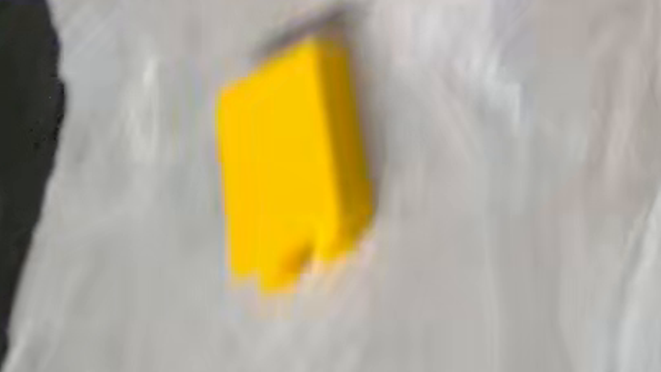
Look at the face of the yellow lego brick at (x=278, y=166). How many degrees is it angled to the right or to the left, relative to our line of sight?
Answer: To the left by 36°
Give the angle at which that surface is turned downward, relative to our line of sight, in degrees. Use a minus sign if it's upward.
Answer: -3
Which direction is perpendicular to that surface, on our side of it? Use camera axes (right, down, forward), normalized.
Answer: x=-0.56, y=-0.03, z=-0.83
